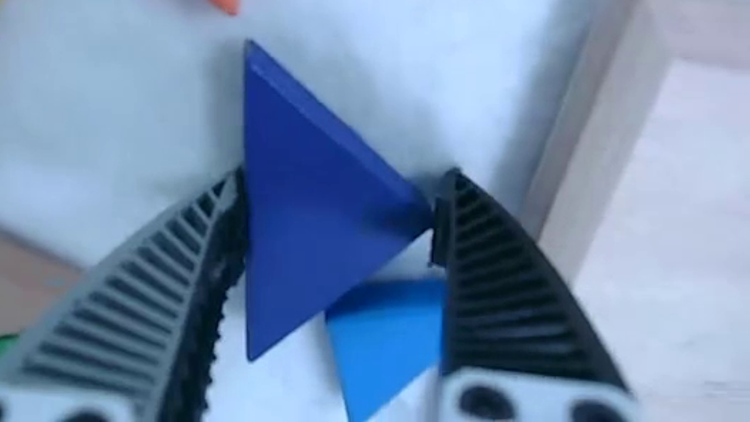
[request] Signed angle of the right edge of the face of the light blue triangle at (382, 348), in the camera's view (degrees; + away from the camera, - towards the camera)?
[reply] 10
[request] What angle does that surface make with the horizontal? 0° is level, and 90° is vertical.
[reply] 1 degree
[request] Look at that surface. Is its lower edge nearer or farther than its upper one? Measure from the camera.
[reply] farther
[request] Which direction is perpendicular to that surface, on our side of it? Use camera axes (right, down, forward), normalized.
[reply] (0.12, 0.57, -0.81)
